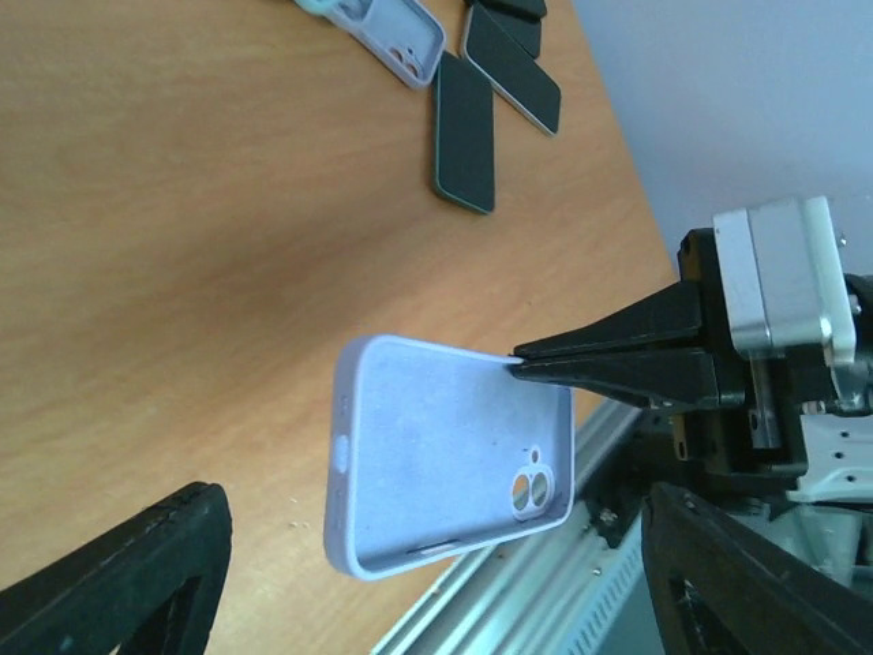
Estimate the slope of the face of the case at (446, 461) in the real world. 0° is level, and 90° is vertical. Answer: 12 degrees
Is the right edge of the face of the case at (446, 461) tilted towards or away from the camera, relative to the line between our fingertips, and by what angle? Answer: away by 50 degrees
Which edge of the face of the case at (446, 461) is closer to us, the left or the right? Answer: left
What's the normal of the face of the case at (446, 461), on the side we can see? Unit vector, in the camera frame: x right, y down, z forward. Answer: [0.76, -0.03, -0.65]
